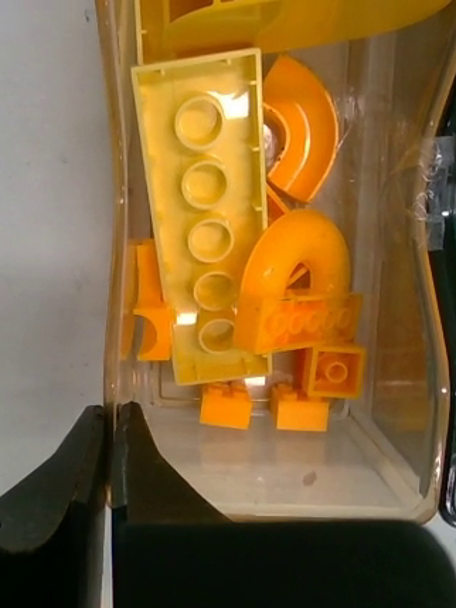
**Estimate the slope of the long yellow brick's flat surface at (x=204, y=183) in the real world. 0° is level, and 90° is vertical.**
13°

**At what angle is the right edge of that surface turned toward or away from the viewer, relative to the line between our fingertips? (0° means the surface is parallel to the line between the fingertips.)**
1° away from the viewer

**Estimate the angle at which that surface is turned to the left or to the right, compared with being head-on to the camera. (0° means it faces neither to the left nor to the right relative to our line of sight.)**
8° to the right

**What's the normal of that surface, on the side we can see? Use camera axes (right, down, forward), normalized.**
x=0.17, y=0.32, z=-0.93

